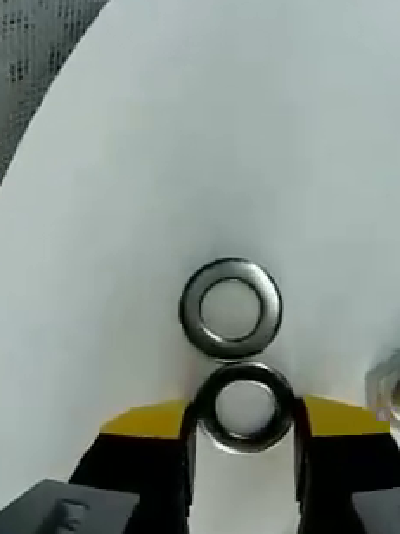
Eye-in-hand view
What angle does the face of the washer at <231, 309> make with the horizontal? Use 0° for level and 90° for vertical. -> 0 deg
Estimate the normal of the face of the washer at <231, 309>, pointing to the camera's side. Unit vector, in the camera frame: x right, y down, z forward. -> (-0.10, -0.08, -0.99)
